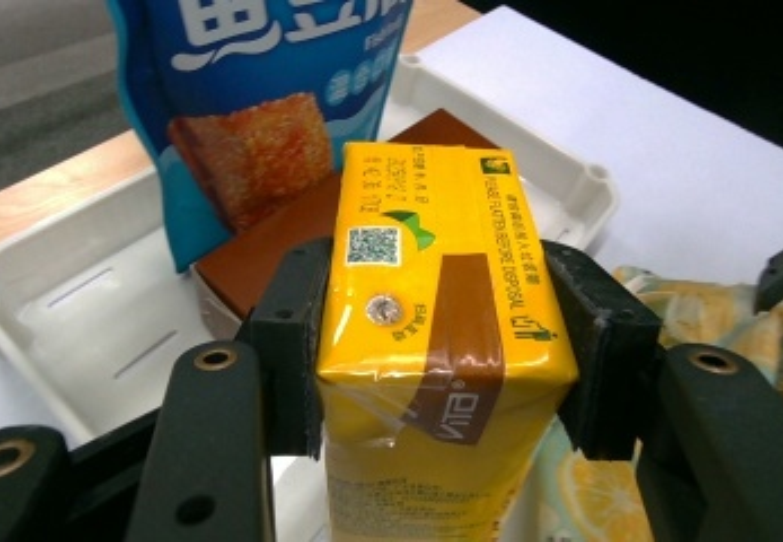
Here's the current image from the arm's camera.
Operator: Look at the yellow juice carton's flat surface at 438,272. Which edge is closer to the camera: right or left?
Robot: Left.
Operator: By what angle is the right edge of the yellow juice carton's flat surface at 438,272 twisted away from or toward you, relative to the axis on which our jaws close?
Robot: 3° away.
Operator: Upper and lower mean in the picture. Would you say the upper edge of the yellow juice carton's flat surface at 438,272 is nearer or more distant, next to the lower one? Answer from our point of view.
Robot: More distant.
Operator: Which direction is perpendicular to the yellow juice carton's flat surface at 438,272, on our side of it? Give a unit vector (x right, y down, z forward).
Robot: (0.07, -0.67, -0.74)
